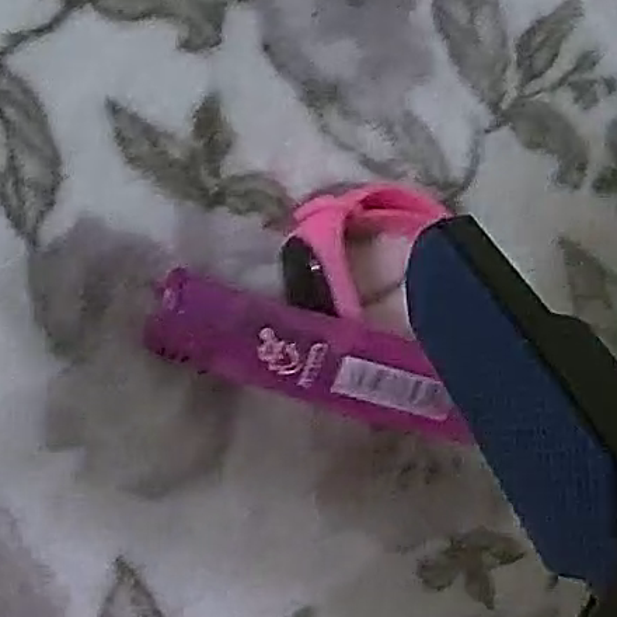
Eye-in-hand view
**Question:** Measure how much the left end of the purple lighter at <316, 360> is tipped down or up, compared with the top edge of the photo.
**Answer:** up by 20°

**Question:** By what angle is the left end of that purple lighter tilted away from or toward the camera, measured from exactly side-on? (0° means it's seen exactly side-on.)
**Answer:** toward by 7°

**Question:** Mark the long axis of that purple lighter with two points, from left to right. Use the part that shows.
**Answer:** <152, 297> and <482, 415>

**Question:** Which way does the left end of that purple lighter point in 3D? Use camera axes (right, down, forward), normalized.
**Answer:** [-0.93, -0.36, -0.08]

